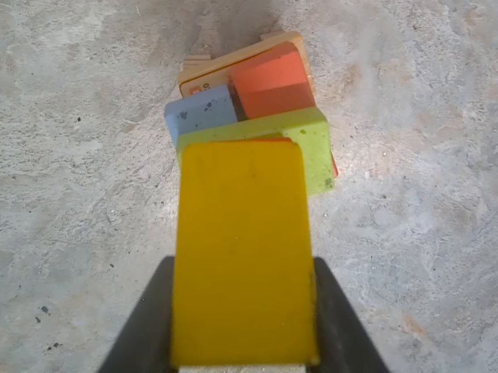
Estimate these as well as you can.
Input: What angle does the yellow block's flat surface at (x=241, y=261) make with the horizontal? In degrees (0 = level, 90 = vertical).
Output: 44°
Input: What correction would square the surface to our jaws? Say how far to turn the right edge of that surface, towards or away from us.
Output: turn it towards us by 1°
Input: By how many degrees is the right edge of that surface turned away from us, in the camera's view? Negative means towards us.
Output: 2
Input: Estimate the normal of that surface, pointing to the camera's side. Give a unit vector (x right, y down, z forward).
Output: [0.06, -0.22, -0.97]
